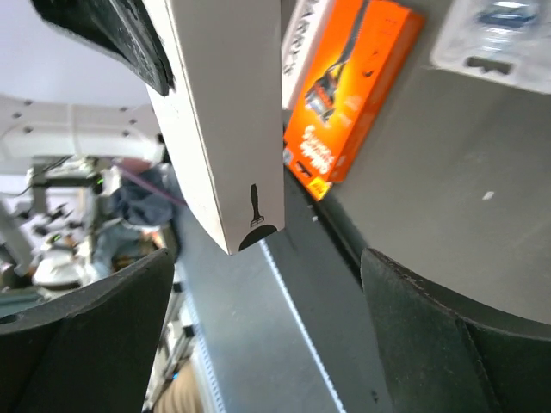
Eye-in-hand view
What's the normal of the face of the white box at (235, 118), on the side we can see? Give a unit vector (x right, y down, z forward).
(0.46, 0.66, -0.59)
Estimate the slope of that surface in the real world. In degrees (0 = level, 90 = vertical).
88 degrees
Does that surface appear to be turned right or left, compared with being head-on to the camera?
right
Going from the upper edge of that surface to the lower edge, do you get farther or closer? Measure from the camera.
farther
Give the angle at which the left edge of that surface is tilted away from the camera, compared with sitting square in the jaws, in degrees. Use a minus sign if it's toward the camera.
-27
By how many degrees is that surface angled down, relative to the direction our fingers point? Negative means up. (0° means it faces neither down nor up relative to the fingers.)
-2
